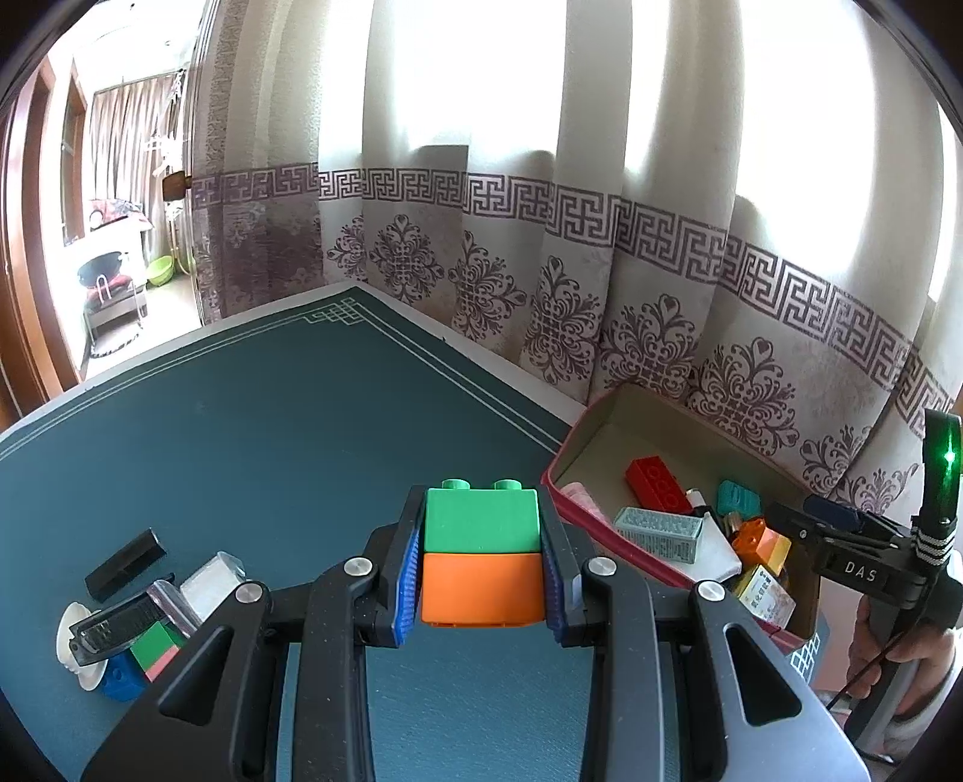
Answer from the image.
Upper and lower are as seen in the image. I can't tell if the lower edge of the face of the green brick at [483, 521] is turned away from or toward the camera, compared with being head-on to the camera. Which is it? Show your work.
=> Normal (right, down, forward): x=0.01, y=-0.72, z=-0.69
Result: toward the camera
